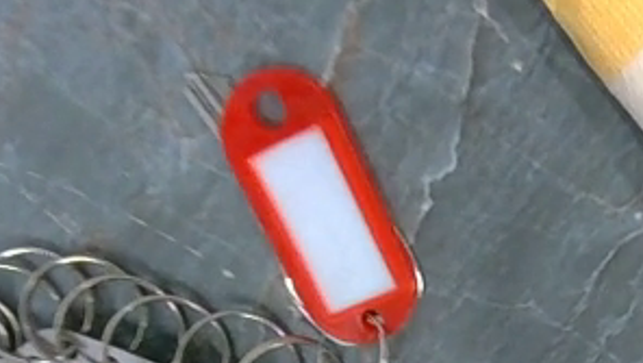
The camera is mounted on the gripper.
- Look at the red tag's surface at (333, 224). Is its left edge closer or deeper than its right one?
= deeper
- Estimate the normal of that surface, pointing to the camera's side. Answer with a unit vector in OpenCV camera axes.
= [-0.35, 0.17, -0.92]
